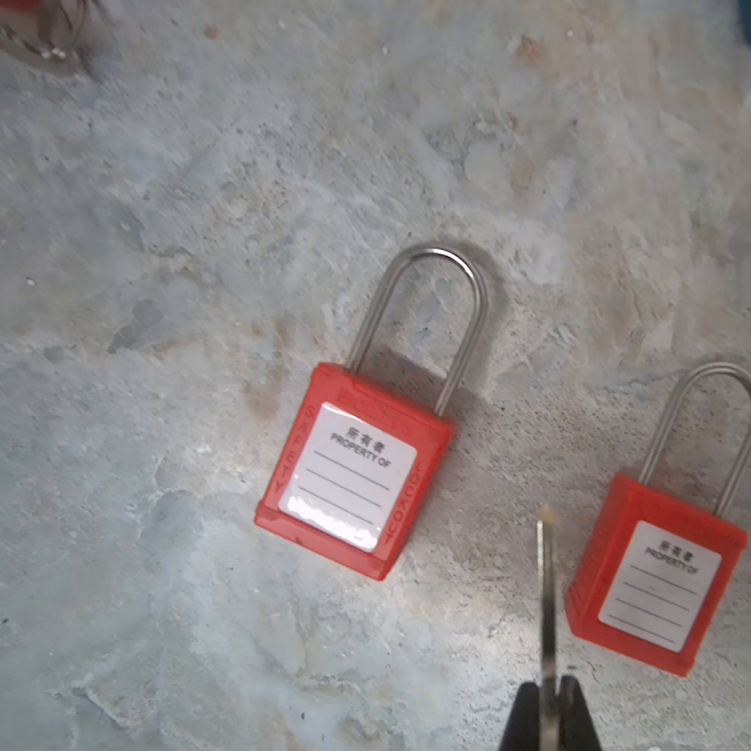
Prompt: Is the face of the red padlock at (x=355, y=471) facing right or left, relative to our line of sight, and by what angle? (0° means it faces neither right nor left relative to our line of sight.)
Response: 17 degrees left

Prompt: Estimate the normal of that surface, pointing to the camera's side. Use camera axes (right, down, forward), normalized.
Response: x=-0.26, y=0.00, z=-0.97

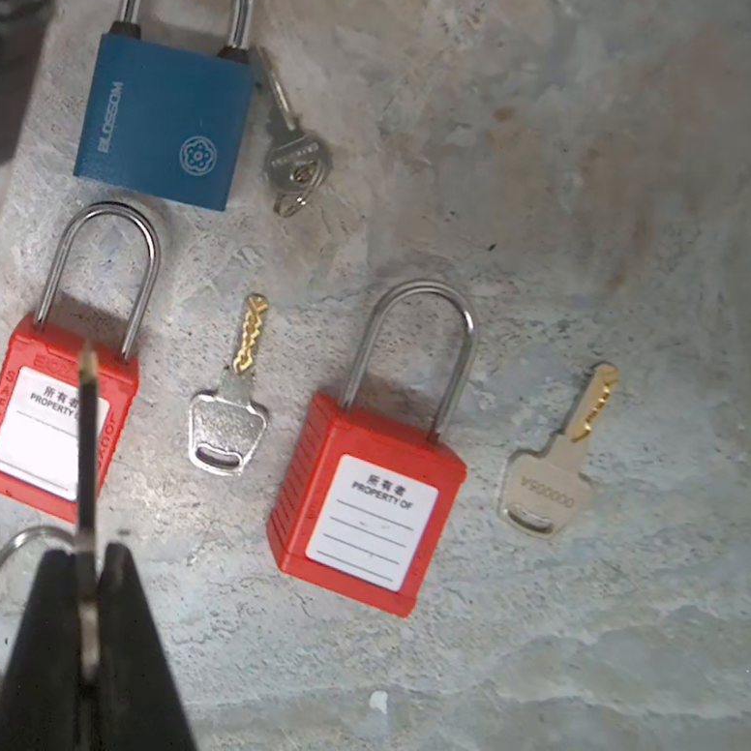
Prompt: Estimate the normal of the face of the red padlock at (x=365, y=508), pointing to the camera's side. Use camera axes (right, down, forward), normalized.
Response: x=0.31, y=0.31, z=-0.90

